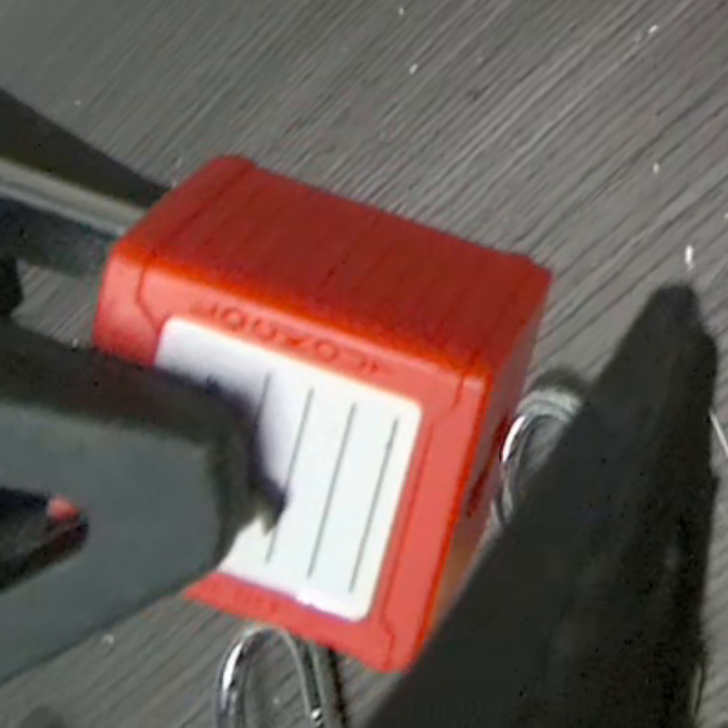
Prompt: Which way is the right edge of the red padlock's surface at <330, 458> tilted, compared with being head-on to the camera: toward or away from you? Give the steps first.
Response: Normal (right, down, forward): (-0.42, 0.55, -0.73)
Result: Toward.

